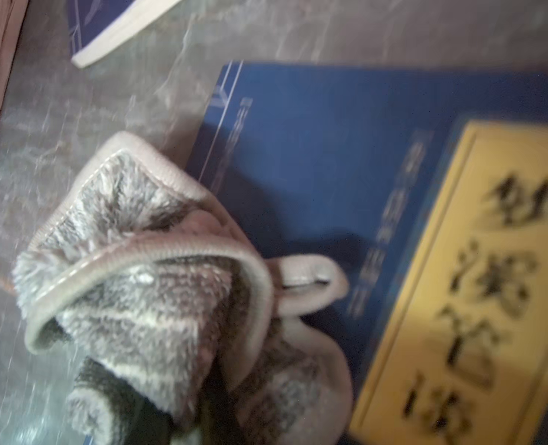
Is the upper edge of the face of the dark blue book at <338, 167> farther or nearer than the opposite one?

Farther.

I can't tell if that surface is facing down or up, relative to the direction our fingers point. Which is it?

Up.

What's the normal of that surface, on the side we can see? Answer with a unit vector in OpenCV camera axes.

[-0.16, -0.12, -0.98]

